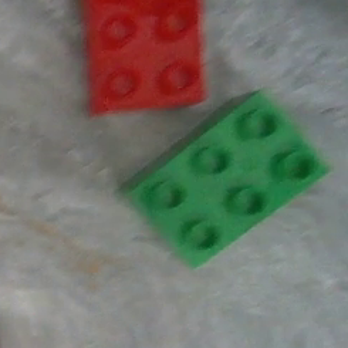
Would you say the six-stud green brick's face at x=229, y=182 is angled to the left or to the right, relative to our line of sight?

right

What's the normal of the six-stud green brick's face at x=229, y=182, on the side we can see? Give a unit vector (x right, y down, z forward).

[0.28, 0.03, -0.96]

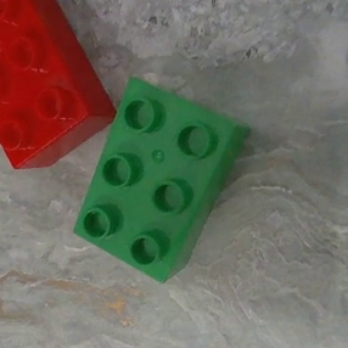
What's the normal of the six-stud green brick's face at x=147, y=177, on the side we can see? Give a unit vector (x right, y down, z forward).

[-0.33, 0.05, -0.94]

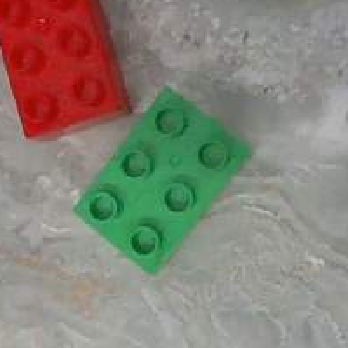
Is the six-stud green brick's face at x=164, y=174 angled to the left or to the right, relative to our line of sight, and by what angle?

11 deg left

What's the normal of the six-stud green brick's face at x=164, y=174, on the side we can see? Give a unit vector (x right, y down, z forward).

[-0.17, 0.00, -0.99]

